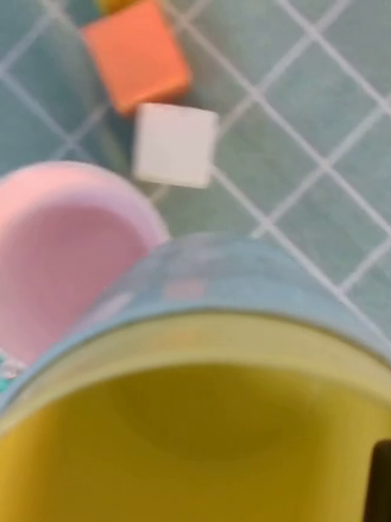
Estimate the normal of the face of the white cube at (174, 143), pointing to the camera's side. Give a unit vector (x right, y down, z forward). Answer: [0.23, 0.14, -0.96]
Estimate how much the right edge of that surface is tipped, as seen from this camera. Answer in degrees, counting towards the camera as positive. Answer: -11
